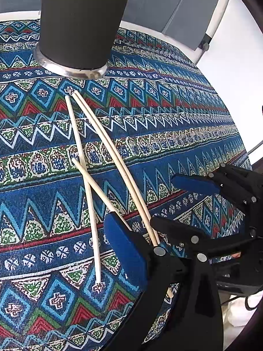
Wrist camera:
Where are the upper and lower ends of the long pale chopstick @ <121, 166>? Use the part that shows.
<73, 92> and <156, 245>
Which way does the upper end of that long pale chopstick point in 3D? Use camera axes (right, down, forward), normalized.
x=-0.49, y=-0.87, z=0.01
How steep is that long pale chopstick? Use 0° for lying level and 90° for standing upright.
1°
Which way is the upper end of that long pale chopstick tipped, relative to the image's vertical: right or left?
left
